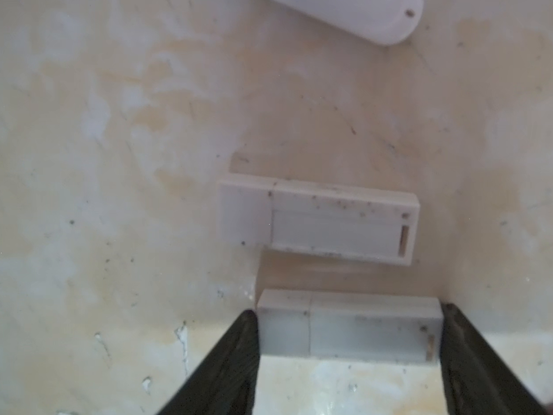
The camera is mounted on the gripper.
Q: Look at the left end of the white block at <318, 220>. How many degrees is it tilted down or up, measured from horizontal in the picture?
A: 6 degrees up
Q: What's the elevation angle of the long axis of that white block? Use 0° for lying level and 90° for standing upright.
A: 0 degrees
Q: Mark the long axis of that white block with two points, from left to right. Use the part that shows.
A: <214, 209> and <418, 231>
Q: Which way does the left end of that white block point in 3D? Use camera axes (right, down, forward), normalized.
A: x=-0.96, y=-0.12, z=0.24
